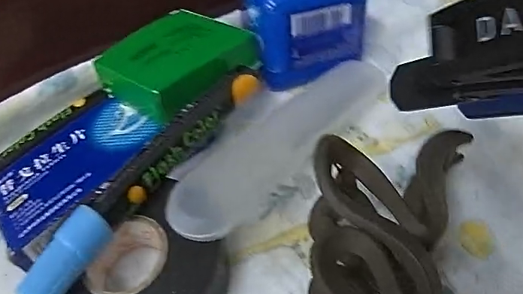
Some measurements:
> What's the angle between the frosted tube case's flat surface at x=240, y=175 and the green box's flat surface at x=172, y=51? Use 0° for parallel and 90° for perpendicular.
13°
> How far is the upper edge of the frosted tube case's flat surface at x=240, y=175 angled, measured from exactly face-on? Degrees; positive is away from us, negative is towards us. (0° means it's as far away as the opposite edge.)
40
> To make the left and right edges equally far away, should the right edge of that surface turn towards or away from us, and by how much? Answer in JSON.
{"turn": "towards", "degrees": 7}
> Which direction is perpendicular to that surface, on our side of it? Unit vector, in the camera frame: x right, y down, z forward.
[0.13, -0.68, -0.72]
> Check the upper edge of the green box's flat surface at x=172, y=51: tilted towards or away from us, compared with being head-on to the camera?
Away
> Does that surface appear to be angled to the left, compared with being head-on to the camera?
Yes
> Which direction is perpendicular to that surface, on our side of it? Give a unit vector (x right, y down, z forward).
[-0.08, -0.72, -0.69]
